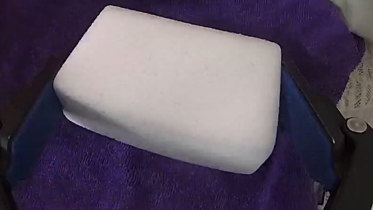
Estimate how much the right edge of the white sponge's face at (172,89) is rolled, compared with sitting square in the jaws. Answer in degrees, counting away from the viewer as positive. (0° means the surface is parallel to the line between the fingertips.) -1
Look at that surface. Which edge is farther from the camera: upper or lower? The upper edge.
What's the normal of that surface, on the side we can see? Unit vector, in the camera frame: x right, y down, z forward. [0.03, -0.41, -0.91]
